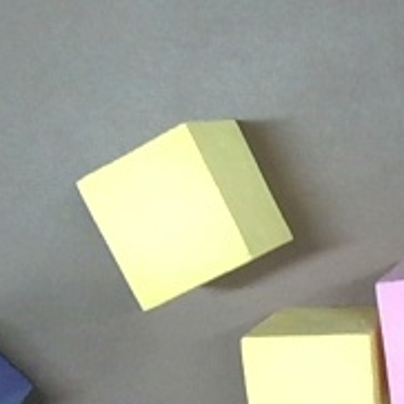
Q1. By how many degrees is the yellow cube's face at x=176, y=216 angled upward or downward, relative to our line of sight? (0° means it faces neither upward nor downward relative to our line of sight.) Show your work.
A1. Normal (right, down, forward): x=-0.38, y=0.10, z=-0.92
Result: Down by 8 degrees

